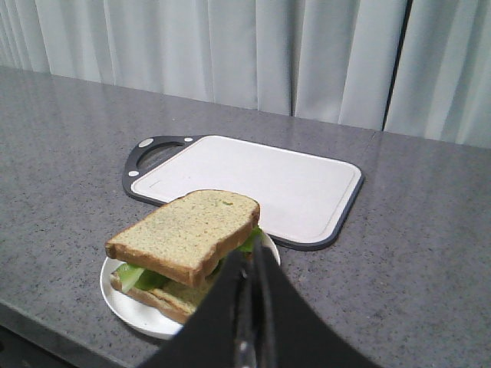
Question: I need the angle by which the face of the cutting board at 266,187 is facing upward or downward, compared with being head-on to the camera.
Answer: 59 degrees up

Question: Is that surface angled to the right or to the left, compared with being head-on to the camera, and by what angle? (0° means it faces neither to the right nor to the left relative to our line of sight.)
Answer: 4 degrees right

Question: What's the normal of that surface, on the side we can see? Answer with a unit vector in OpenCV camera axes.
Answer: (0.00, -0.86, -0.50)

